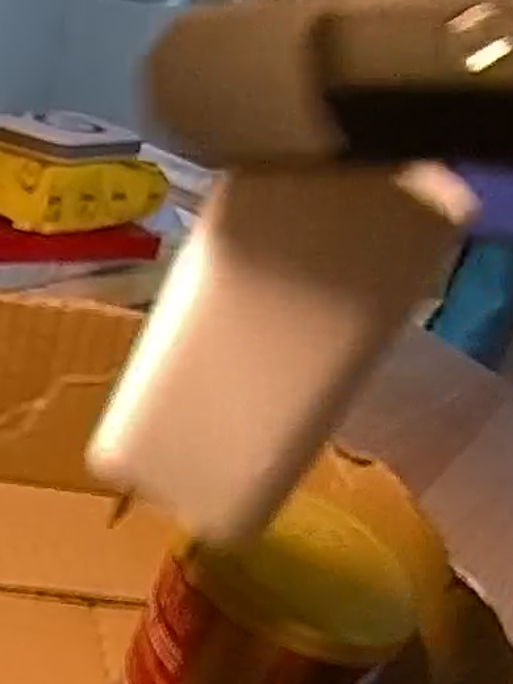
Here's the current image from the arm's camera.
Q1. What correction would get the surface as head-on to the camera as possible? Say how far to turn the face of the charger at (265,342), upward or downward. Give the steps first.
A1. Normal (right, down, forward): [-0.19, 0.26, -0.95]
Result: Turn it up by 15°.

